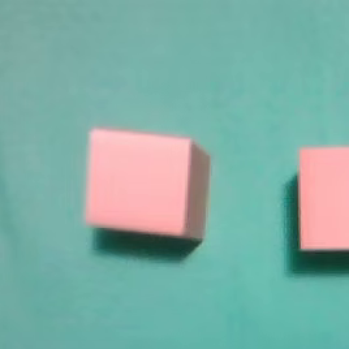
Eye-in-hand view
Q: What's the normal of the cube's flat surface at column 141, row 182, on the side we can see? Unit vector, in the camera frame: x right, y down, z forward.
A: [-0.25, -0.09, -0.96]
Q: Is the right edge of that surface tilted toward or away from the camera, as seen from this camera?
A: Toward.
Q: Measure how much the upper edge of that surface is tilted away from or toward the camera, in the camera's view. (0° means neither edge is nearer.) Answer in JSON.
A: {"direction": "away", "degrees": 5}
